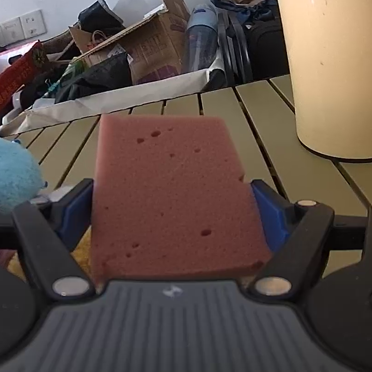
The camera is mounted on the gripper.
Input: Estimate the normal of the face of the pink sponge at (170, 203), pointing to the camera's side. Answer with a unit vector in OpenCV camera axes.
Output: (0.08, -0.68, -0.73)
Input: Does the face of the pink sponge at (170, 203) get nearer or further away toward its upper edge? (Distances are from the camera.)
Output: further away
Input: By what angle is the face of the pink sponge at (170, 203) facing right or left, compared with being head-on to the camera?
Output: right by 4 degrees
